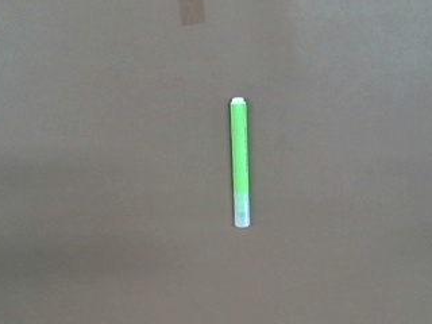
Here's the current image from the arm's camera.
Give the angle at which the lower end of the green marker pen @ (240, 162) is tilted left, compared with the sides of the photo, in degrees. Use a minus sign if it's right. -2
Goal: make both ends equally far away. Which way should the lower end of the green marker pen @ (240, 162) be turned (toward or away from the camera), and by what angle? Turn it toward the camera by 12 degrees
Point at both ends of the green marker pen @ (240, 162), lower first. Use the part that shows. (242, 227) and (238, 97)
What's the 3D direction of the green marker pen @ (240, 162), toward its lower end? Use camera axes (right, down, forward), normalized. x=0.04, y=0.98, z=0.20
